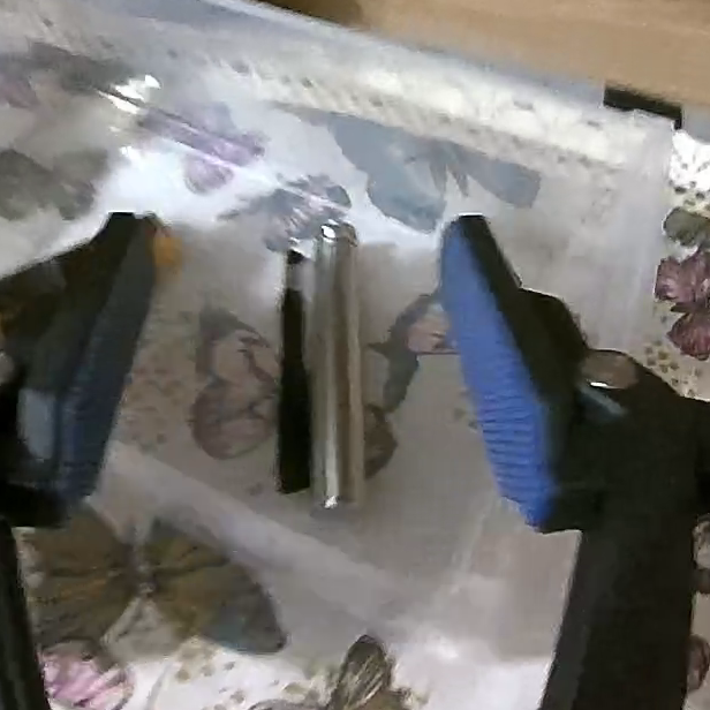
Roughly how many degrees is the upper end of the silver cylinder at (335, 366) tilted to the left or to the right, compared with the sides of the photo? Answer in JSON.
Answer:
{"direction": "left", "degrees": 2}
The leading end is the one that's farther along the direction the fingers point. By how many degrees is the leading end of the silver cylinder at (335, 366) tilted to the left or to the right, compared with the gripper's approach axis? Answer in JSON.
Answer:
{"direction": "none", "degrees": 0}
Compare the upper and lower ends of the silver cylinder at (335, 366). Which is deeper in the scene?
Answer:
Upper.
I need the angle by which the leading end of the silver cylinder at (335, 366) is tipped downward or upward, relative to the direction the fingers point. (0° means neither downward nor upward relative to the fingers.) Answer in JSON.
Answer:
{"direction": "up", "degrees": 21}
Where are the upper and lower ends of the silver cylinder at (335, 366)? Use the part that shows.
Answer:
(330, 223) and (340, 508)
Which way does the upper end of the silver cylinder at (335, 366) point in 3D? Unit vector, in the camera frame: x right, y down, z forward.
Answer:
(-0.05, -0.86, 0.51)
